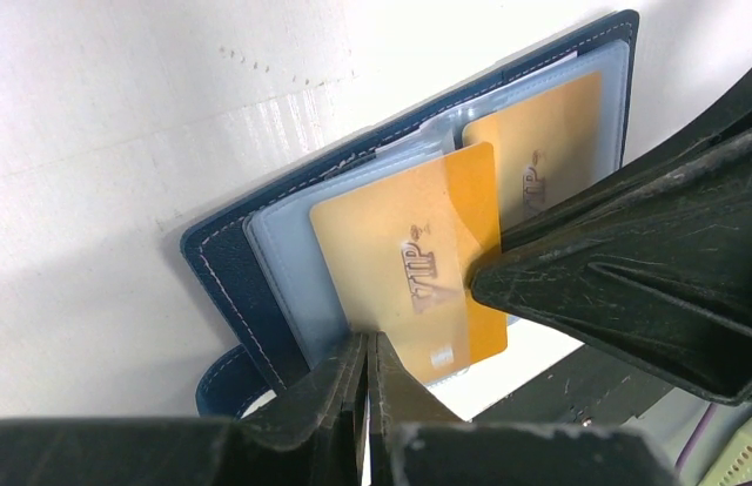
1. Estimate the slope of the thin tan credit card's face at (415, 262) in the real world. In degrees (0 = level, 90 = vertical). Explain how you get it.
Normal (right, down, forward): (0.39, 0.42, -0.82)
Up: (0.51, 0.40, -0.76)
Result: 8°.
